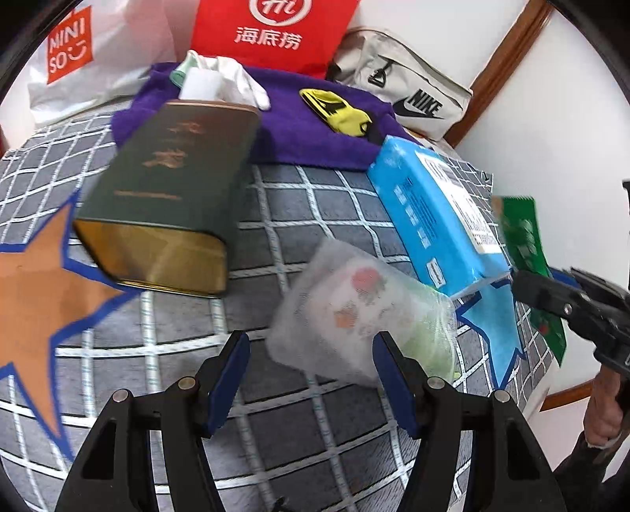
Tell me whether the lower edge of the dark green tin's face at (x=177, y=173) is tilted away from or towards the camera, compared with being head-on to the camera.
Towards

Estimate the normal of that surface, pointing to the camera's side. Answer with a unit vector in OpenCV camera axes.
(0.35, -0.52, -0.78)

